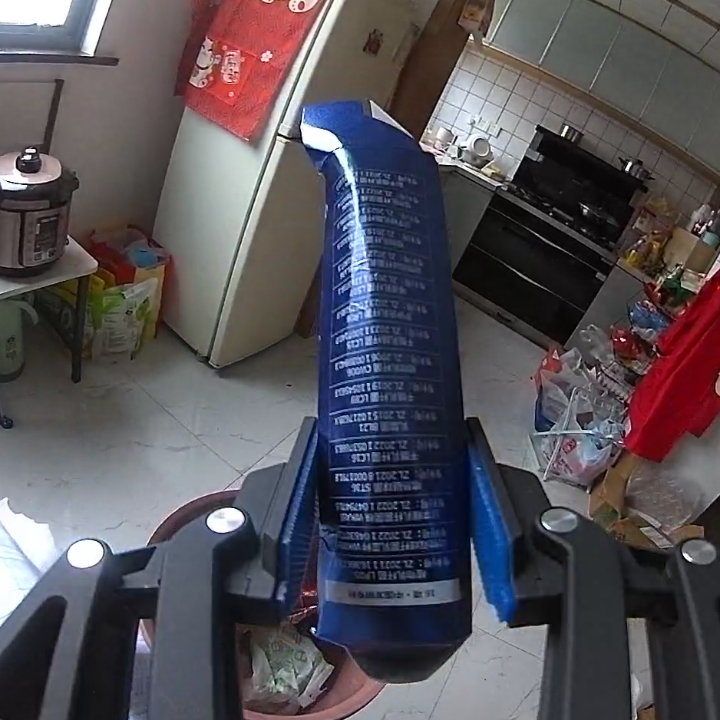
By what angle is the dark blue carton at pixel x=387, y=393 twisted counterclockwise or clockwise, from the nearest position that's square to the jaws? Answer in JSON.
{"direction": "counterclockwise", "degrees": 2}
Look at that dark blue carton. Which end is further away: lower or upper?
upper
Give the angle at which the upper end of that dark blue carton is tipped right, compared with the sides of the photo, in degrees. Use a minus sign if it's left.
-1
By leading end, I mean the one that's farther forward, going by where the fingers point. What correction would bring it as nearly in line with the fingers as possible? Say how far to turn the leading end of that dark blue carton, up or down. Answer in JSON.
{"turn": "down", "degrees": 53}
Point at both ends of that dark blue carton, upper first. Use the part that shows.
x=381, y=99 and x=394, y=683
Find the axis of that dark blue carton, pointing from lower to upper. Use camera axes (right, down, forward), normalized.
x=0.00, y=-0.96, z=0.28
